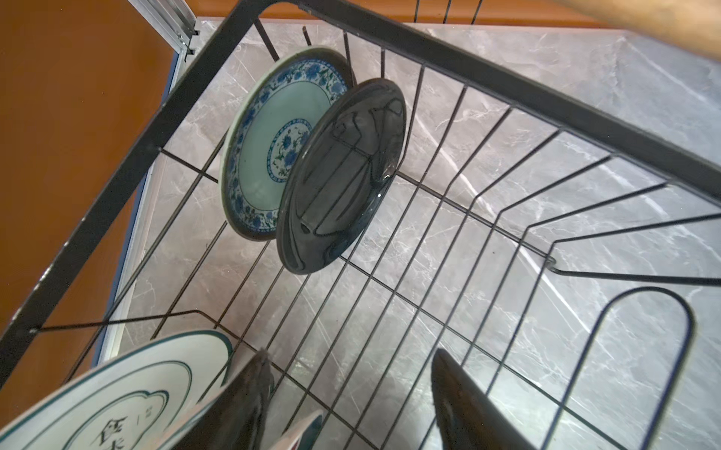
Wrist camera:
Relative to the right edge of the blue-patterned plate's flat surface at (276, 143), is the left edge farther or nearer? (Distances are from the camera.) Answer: Nearer.
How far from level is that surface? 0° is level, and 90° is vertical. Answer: 85 degrees.
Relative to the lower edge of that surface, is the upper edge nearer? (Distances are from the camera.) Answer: Yes.
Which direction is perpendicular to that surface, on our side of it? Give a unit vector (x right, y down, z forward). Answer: (0.82, 0.52, -0.23)
